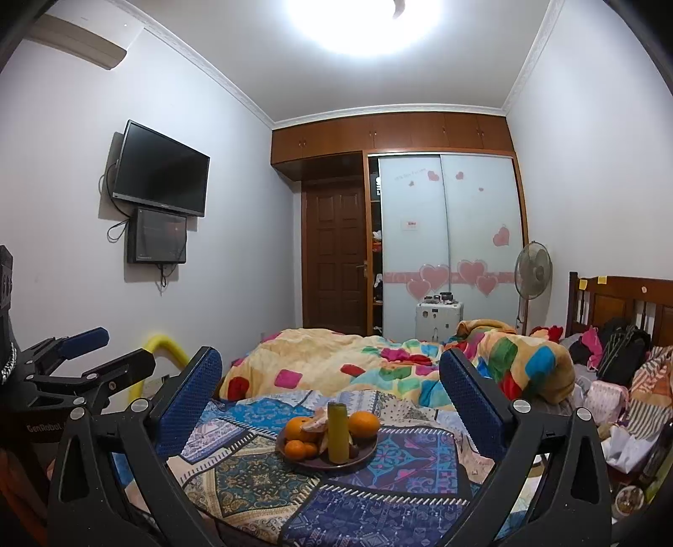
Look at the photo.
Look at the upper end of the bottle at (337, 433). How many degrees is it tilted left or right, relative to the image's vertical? 1° left
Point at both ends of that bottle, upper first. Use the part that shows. (337, 402) and (338, 464)
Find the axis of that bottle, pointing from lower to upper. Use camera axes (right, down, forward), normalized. (-0.03, -0.89, 0.46)
